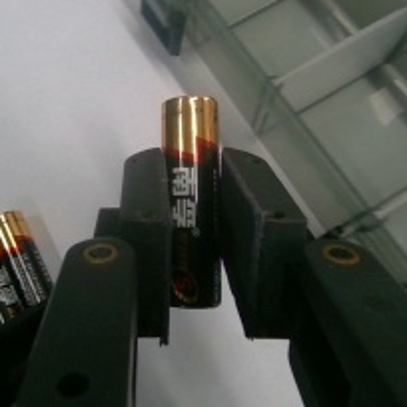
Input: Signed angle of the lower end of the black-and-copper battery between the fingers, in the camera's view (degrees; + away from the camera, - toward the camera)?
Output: 1
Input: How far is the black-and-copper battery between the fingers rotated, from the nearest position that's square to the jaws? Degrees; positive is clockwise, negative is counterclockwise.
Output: -2
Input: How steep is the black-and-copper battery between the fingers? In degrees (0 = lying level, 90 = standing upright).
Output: 15 deg
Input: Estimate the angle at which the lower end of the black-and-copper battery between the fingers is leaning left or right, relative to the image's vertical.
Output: Right by 2 deg
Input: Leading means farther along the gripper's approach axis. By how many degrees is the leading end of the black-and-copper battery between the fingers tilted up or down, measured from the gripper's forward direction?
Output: Up by 69 deg
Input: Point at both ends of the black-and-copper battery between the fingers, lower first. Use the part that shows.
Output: x=197, y=306 and x=191, y=96
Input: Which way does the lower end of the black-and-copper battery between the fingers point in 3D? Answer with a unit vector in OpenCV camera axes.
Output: [0.03, 1.00, 0.03]
